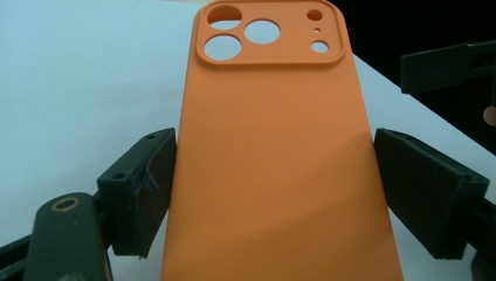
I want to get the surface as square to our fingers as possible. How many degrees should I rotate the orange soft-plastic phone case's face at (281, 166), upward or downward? turn it downward by 39°
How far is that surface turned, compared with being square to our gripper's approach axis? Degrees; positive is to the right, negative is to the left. 1
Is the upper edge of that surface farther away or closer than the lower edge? farther away
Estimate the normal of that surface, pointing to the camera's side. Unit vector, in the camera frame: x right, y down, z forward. [0.02, -0.37, -0.93]
